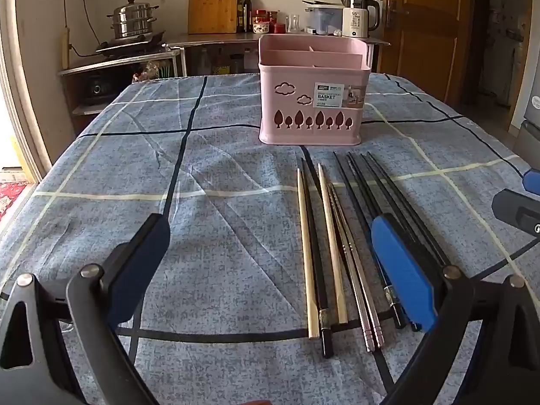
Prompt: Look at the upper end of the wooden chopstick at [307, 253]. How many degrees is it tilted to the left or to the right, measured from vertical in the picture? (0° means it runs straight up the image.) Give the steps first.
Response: Ends: upper [298, 168]; lower [313, 338]
Result: 5° left

